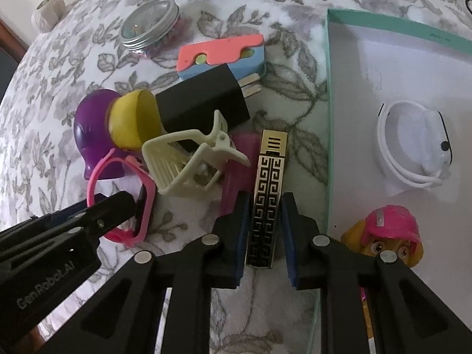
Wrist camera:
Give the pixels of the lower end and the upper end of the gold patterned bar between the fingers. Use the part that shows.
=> (x=258, y=267) and (x=275, y=130)
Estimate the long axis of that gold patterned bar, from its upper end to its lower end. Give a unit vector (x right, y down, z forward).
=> x=-0.13, y=0.99, z=-0.04
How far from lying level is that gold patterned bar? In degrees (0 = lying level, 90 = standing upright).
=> 5 deg
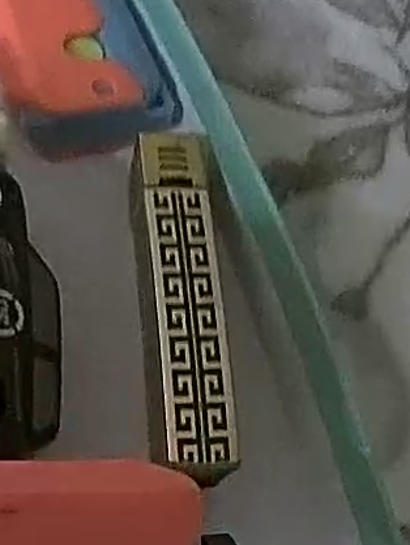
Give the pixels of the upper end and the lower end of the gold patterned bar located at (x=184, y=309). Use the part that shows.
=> (x=166, y=132) and (x=194, y=486)
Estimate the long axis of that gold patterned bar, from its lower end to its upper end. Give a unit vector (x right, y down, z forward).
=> x=-0.09, y=-0.89, z=0.44
